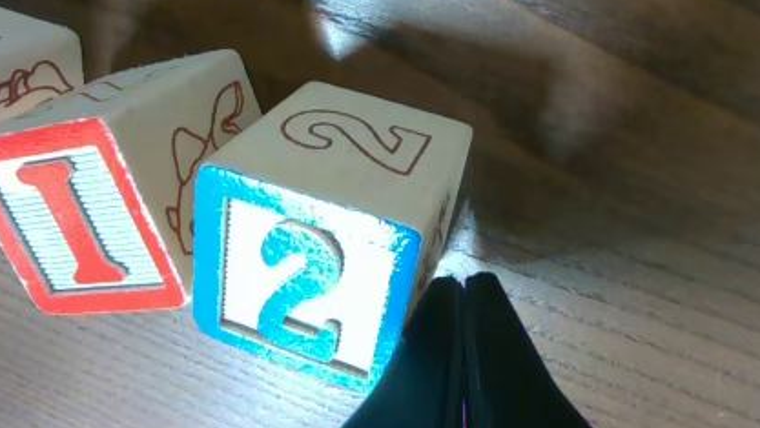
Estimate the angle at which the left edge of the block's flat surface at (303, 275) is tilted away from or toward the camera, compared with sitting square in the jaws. 12° away
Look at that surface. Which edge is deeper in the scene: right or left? Left
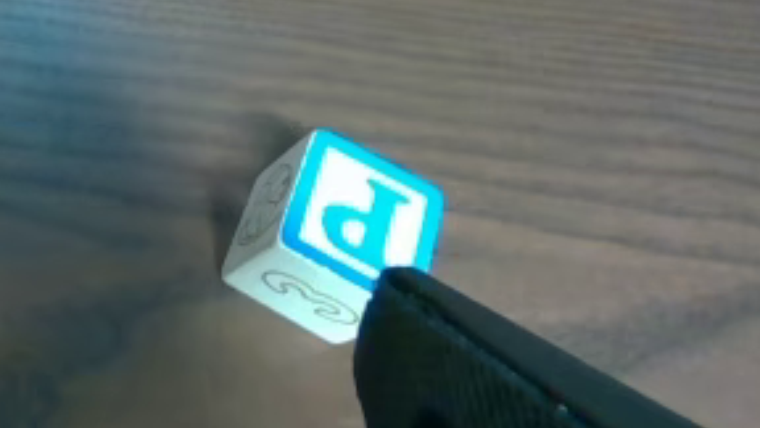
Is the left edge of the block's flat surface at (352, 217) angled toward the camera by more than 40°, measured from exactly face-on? No
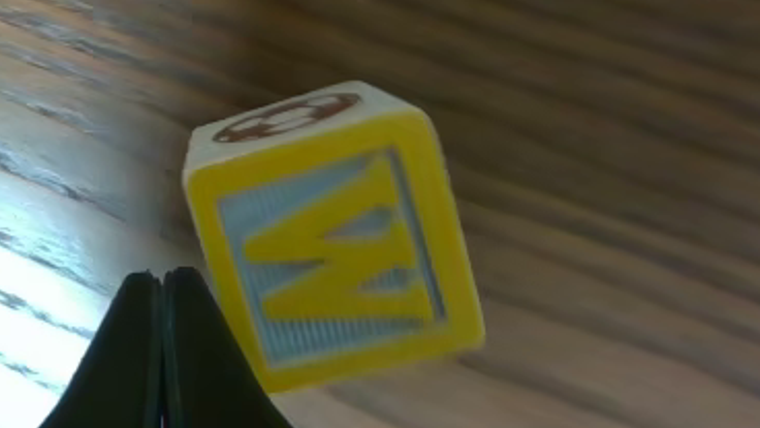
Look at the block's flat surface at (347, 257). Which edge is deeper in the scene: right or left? Right
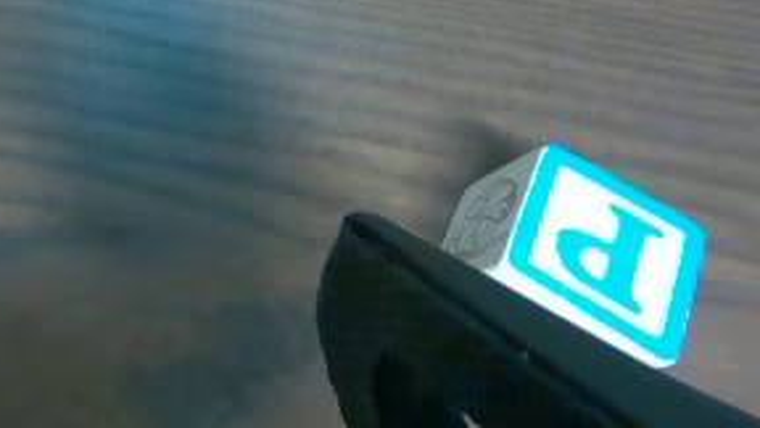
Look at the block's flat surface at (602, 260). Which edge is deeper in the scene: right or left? Right
